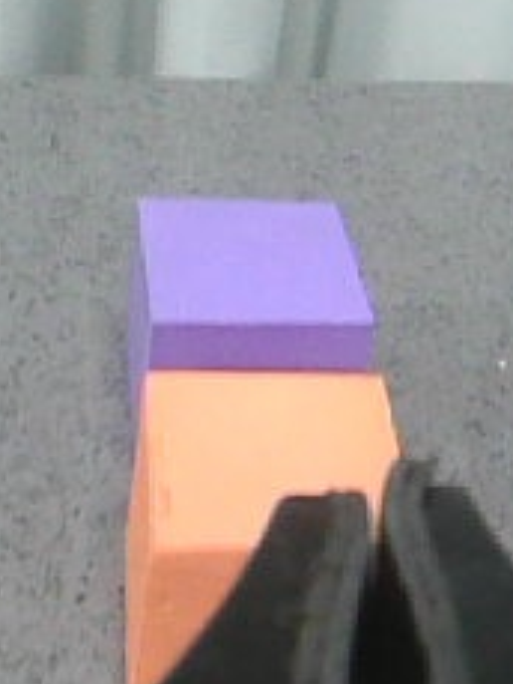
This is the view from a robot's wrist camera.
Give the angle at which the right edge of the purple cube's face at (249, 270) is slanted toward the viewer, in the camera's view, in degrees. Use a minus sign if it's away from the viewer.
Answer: -9
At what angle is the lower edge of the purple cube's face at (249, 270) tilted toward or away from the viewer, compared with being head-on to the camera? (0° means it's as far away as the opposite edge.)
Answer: 55 degrees toward
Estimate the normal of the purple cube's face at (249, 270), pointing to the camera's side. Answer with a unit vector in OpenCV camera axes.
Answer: (0.09, -0.79, -0.61)
